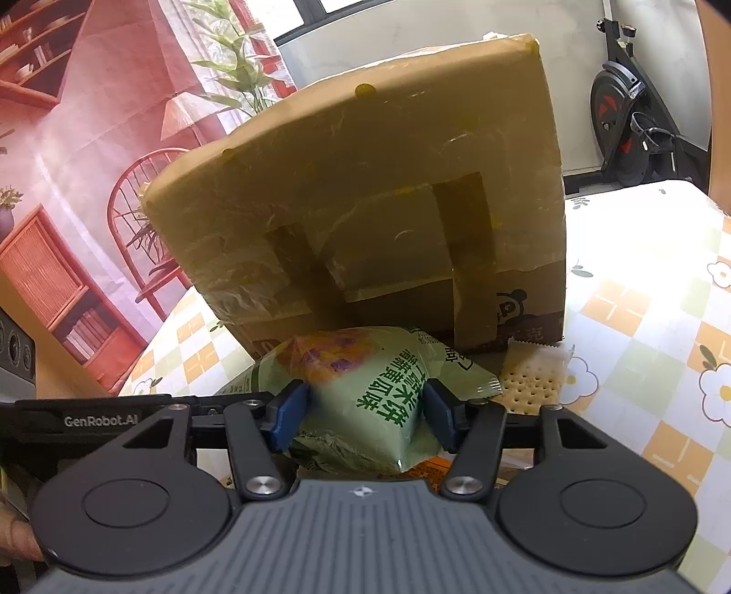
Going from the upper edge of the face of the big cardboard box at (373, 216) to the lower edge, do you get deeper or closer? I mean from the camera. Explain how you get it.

Normal (right, down, forward): (-0.15, 0.66, -0.74)
Result: deeper

